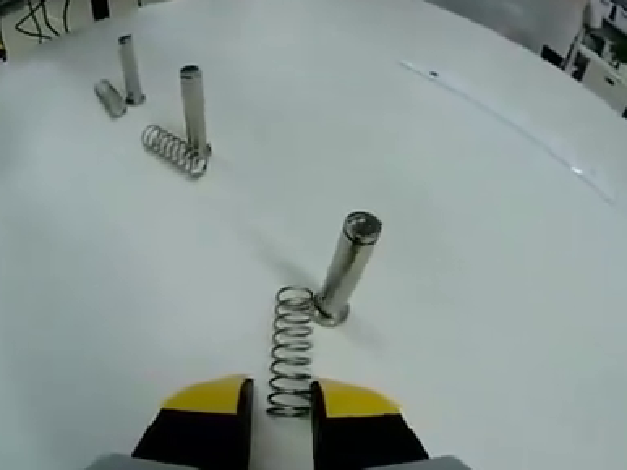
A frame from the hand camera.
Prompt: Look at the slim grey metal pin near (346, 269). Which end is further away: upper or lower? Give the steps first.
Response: Ends: lower (323, 325); upper (367, 212)
Axis, upper to lower (right, down, forward): x=-0.14, y=0.63, z=0.77
Result: Lower

